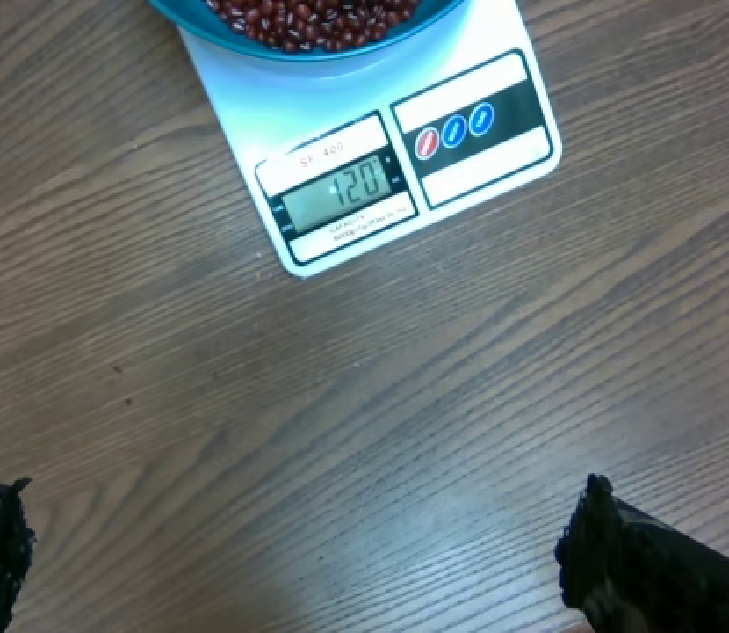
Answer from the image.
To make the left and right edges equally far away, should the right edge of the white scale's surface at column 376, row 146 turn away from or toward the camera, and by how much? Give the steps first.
Normal (right, down, forward): [0.09, 0.22, -0.97]
Result: Turn it 6 deg toward the camera.
